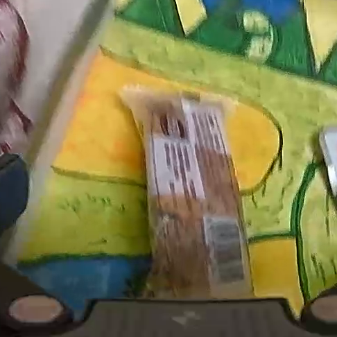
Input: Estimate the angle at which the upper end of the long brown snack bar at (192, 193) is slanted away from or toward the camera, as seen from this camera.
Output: 43° away from the camera
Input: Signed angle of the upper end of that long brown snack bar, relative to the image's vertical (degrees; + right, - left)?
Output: -7
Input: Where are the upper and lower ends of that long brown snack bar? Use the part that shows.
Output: (178, 81) and (206, 304)
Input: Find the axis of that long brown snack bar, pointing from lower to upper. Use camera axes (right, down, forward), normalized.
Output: [-0.06, -0.73, 0.69]
